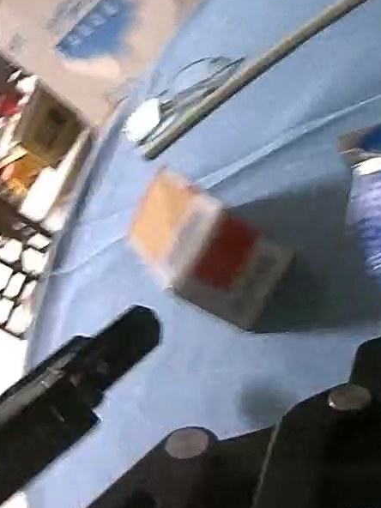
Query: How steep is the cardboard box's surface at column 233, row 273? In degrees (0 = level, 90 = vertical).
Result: 90°
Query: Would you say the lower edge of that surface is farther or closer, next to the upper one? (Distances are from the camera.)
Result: Farther
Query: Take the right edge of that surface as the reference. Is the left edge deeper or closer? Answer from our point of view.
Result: Closer
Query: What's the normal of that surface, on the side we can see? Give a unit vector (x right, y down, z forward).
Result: (0.36, 0.34, -0.87)
